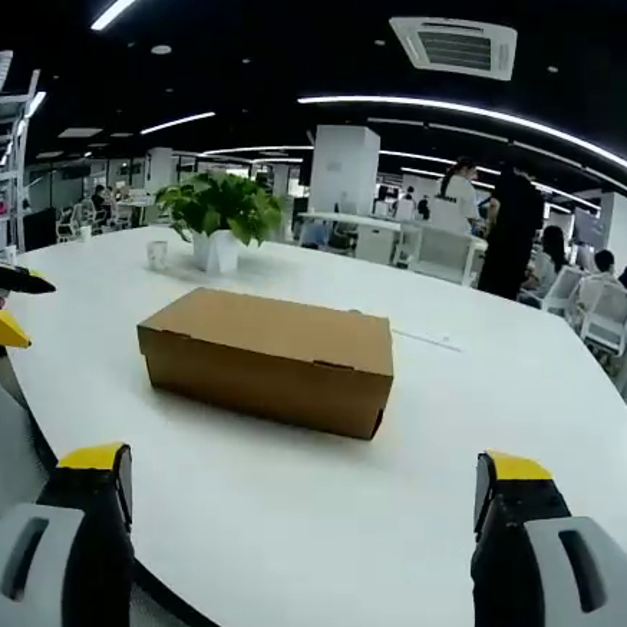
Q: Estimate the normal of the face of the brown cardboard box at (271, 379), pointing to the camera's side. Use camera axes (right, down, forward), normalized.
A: (-0.19, 0.38, -0.91)
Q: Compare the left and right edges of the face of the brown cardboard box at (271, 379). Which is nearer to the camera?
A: Right.
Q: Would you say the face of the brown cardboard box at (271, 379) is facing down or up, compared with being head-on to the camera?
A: Down.
